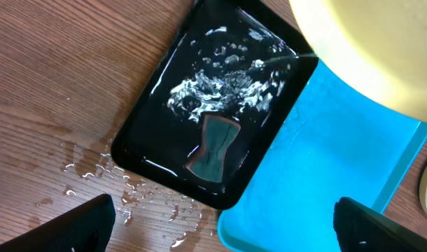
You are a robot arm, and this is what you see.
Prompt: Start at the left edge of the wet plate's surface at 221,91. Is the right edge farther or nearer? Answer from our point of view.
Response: Farther.

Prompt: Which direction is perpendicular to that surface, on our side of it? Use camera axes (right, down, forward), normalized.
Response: x=0.19, y=0.15, z=-0.97

